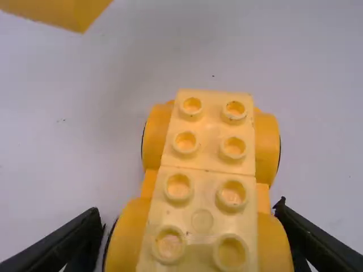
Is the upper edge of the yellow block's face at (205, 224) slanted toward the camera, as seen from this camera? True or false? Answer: false
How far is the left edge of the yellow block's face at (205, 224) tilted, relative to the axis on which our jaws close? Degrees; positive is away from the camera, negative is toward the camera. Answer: -2
